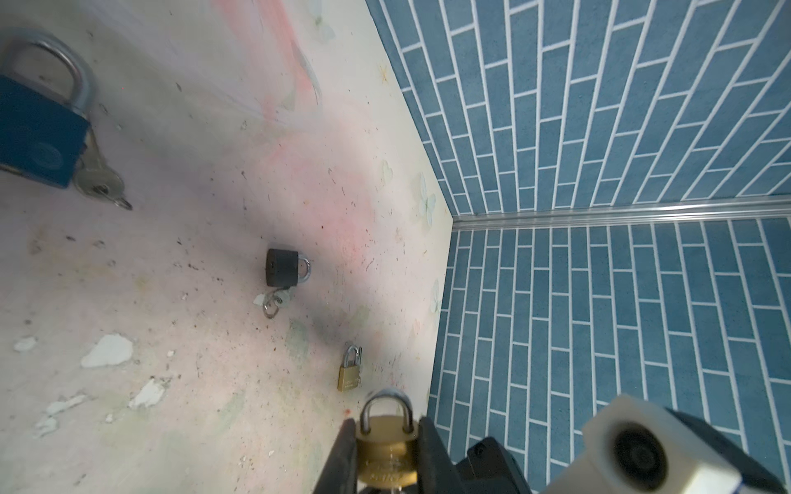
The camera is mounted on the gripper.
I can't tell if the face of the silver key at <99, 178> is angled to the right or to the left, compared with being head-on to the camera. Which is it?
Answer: To the right.
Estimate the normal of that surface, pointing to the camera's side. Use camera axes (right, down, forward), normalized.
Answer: x=0.90, y=0.00, z=-0.43
